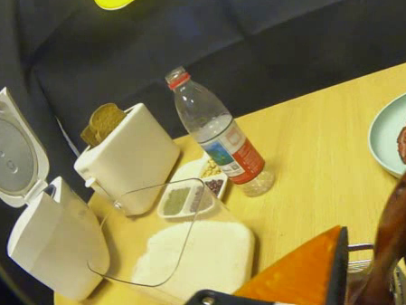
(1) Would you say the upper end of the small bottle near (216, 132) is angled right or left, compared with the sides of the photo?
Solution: Left
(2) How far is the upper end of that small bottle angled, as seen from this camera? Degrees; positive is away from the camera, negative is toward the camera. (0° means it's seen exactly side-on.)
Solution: -15
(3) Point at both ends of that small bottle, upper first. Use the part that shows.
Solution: (173, 70) and (266, 191)
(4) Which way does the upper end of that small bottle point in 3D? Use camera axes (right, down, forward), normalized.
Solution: x=-0.59, y=-0.76, z=-0.27
